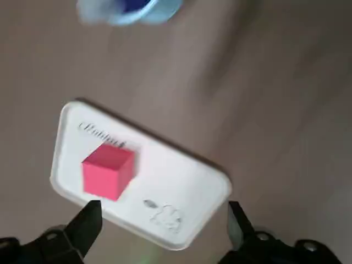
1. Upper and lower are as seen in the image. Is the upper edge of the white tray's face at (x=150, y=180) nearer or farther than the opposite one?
nearer
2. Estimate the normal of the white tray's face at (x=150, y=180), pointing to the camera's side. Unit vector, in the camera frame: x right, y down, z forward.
x=-0.19, y=0.39, z=-0.90
